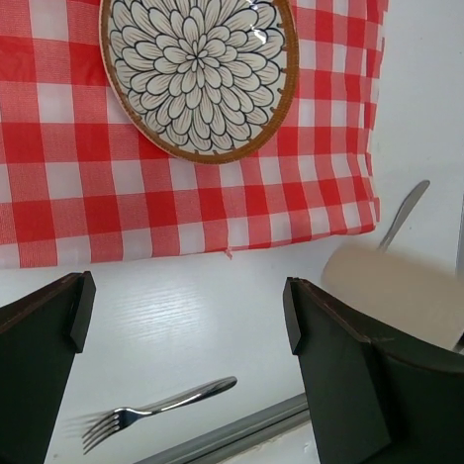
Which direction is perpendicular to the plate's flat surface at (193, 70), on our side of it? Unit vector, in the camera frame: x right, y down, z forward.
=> [0.55, 0.14, -0.82]
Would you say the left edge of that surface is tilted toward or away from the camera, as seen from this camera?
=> Toward.
